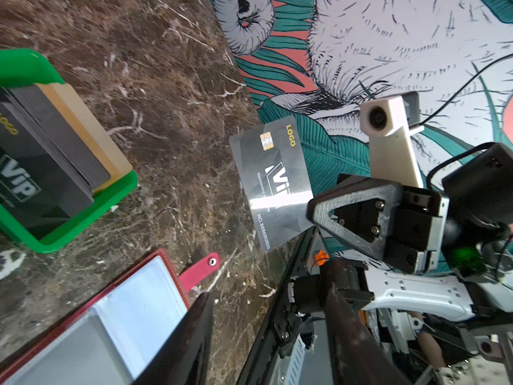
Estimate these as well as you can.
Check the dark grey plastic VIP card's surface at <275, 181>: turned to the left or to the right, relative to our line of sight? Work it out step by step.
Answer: Normal (right, down, forward): (0.37, 0.18, -0.91)
Result: right
